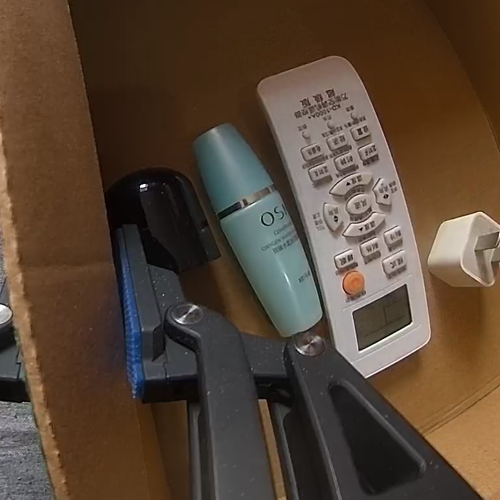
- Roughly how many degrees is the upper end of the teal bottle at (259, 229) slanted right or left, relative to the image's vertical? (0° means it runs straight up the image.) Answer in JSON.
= {"direction": "left", "degrees": 25}
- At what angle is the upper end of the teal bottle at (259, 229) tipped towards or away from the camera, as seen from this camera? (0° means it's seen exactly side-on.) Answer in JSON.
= {"direction": "none", "degrees": 0}
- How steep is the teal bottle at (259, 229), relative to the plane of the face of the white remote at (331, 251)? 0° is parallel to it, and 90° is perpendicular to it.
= 6°.
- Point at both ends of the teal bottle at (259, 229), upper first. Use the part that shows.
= (210, 129) and (302, 331)
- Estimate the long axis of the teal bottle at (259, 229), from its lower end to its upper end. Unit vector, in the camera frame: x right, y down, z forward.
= [-0.43, -0.90, -0.04]
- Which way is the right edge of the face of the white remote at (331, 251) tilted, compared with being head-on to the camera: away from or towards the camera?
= Away.
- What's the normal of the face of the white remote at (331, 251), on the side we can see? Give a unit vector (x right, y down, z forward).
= [0.18, 0.07, -0.98]
